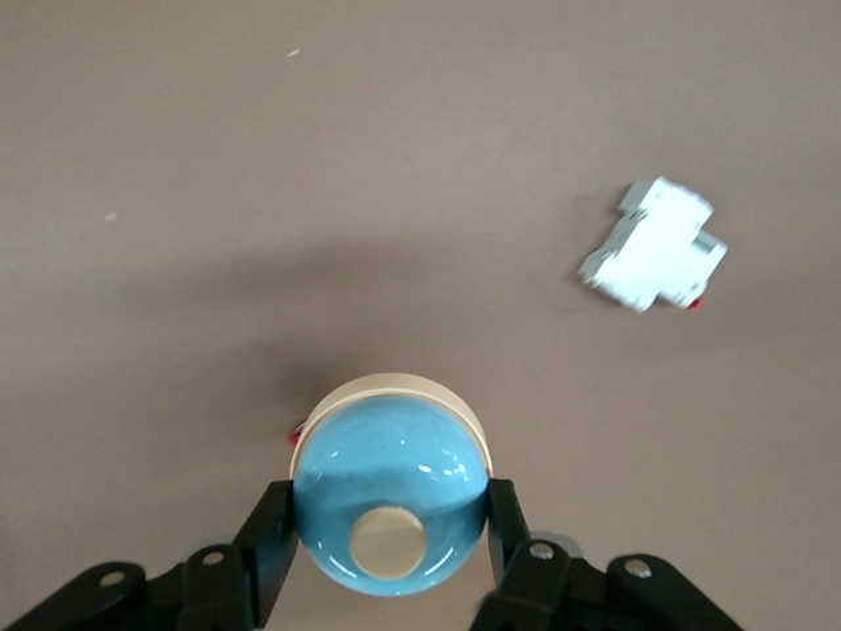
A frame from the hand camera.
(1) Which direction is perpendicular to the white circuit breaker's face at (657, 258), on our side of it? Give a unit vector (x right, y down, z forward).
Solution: x=0.02, y=0.18, z=-0.98
